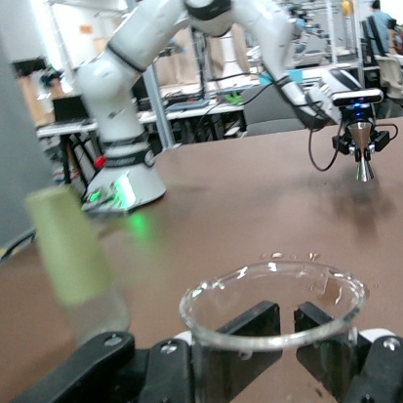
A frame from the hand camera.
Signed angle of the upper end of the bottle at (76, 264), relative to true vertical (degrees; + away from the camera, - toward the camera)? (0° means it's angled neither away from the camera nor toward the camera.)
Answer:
1
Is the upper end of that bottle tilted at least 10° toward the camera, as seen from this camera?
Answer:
yes
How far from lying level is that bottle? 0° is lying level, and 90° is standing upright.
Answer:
89°
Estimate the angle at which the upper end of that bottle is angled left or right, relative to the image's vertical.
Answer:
left by 21°
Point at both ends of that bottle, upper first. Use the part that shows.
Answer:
(47, 188) and (106, 340)
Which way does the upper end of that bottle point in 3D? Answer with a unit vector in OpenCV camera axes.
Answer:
(-0.23, -0.92, -0.33)
